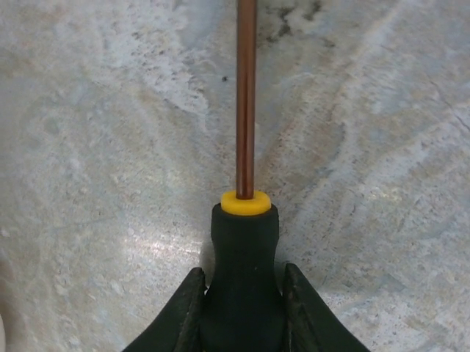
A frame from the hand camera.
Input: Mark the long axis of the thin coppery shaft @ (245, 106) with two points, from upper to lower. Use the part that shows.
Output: (247, 0) and (243, 199)
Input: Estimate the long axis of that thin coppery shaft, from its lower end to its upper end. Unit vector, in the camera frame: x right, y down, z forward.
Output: x=0.01, y=-0.97, z=-0.24
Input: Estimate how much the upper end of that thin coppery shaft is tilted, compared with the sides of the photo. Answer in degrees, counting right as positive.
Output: 1
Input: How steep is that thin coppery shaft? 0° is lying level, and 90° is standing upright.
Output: 3 degrees.
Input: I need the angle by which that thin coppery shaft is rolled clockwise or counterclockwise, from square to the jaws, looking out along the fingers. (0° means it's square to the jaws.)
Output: 1 degree clockwise.
